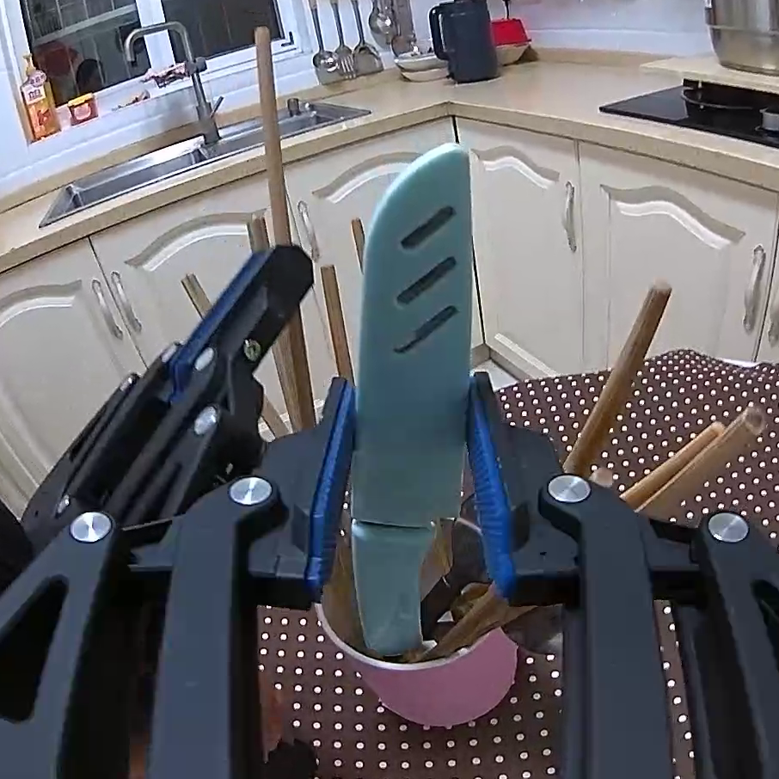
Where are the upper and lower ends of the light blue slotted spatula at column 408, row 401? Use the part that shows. column 430, row 141 and column 385, row 656
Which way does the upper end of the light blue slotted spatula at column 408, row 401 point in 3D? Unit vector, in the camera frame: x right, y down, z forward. x=0.05, y=-0.82, z=-0.57
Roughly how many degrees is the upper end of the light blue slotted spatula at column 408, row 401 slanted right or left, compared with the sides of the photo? 5 degrees right
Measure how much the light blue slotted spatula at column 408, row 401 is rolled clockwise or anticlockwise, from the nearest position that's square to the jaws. 4 degrees clockwise
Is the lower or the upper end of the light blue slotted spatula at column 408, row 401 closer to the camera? The upper end
